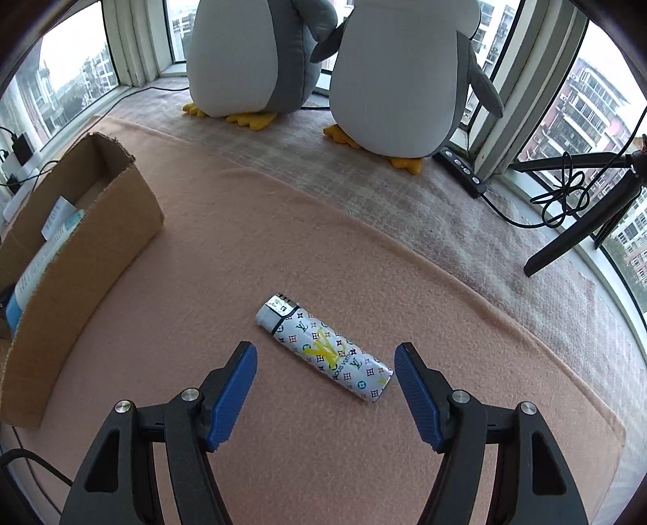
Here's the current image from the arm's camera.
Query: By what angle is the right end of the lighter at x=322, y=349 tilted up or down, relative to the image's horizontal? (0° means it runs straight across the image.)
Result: Down by 36°.
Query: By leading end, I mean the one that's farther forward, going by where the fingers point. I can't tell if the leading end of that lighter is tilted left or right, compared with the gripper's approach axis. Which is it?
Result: Left.
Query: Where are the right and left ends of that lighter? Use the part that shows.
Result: x=383, y=391 and x=263, y=304
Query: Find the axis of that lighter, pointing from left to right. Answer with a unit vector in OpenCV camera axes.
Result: x=0.80, y=0.55, z=-0.23
